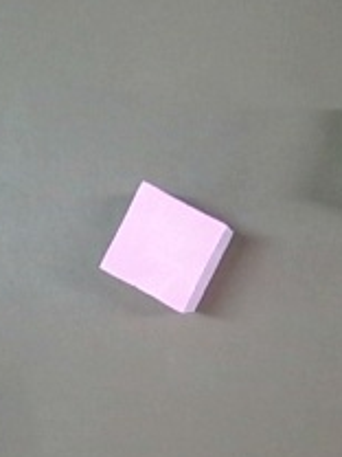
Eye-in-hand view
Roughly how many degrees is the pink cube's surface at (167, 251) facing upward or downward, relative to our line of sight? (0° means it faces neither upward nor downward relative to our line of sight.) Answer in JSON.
{"direction": "up", "degrees": 4}
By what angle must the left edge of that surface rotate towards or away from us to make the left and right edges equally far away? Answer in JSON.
{"turn": "towards", "degrees": 9}
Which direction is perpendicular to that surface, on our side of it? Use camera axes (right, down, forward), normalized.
x=-0.15, y=-0.09, z=-0.98
